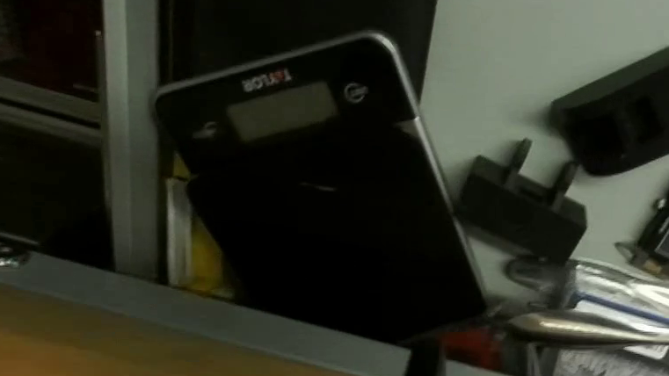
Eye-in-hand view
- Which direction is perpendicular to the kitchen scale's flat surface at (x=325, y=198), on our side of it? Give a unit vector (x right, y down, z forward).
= (-0.28, 0.40, -0.87)
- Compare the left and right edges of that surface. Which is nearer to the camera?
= the right edge
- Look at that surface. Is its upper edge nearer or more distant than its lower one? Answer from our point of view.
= nearer
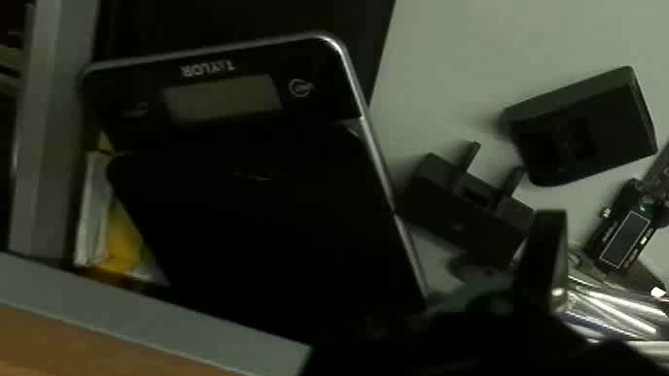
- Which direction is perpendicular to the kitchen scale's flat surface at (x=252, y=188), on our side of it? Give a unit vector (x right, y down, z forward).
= (-0.32, 0.46, -0.83)
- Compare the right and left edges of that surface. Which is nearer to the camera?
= the right edge
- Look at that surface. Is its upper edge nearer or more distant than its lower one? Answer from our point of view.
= nearer
